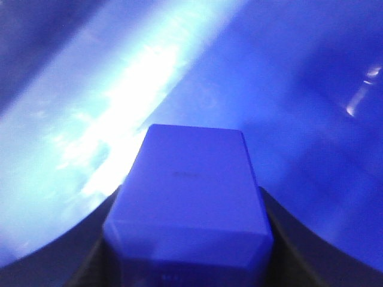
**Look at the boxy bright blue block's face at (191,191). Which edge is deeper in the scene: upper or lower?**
Upper.

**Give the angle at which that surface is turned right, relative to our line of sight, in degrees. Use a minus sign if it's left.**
5

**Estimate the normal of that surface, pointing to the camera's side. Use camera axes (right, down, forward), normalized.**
[0.05, -0.88, -0.48]

